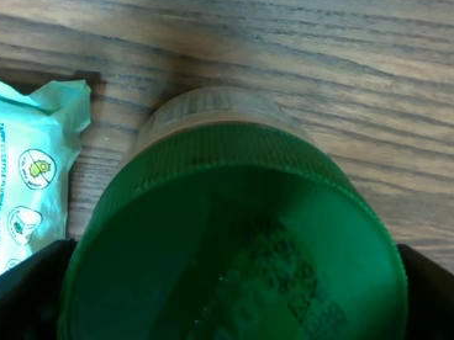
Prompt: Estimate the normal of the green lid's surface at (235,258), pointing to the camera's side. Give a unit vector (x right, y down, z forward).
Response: (0.07, 0.25, -0.96)

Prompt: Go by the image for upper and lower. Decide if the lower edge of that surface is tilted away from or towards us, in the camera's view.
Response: away

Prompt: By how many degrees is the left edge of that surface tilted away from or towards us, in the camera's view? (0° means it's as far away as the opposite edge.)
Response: 6 degrees towards

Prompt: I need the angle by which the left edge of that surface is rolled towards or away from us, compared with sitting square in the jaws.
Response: 6 degrees towards

